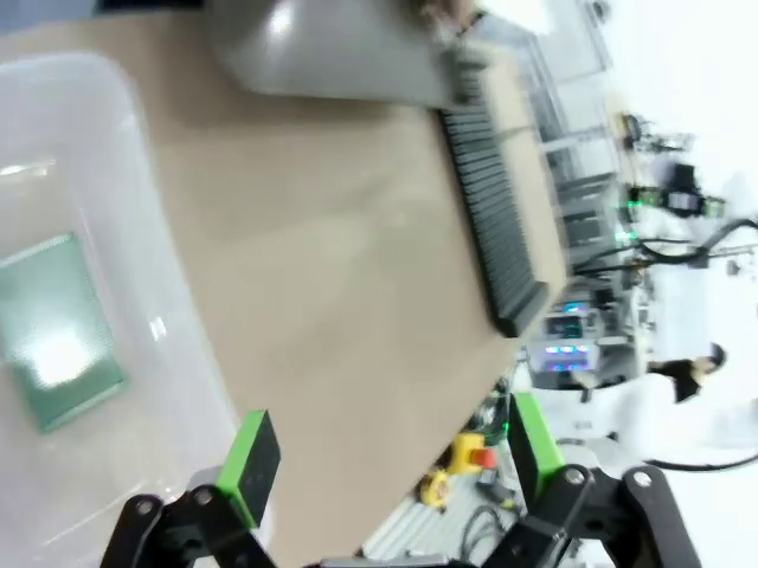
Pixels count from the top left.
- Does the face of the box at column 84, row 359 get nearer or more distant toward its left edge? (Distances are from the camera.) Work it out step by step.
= Normal (right, down, forward): (0.74, -0.10, -0.66)
Result: nearer
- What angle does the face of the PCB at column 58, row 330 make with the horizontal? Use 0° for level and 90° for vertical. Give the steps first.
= Normal (right, down, forward): (0.74, -0.10, -0.67)
Up: (0.73, -0.09, -0.68)
Result: 1 degree
